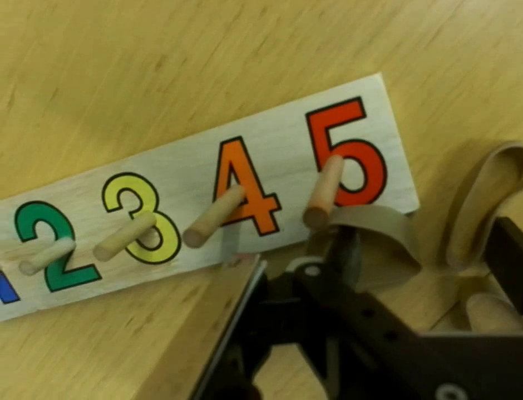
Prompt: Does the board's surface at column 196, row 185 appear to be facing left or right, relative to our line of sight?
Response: left

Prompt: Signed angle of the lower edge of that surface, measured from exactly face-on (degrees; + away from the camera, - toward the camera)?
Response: 16

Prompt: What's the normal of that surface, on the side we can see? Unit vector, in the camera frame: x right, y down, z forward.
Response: (-0.30, 0.28, -0.91)

